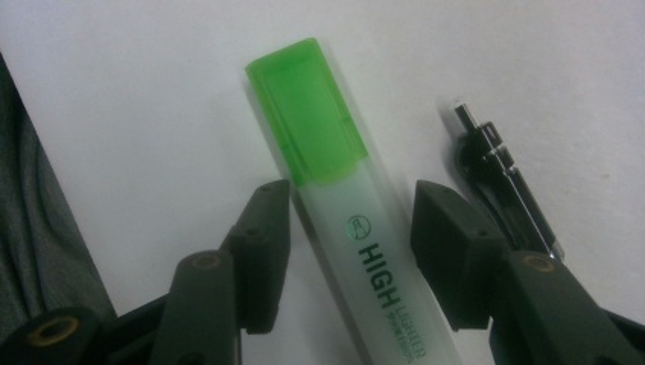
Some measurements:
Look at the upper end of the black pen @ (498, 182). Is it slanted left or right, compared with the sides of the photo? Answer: left
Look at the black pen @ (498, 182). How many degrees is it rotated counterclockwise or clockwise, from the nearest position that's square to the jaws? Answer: counterclockwise by 30 degrees
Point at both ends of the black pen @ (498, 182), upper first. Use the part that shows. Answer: (456, 107) and (545, 265)
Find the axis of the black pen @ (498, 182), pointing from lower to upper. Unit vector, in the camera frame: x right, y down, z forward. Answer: (-0.48, -0.88, 0.04)
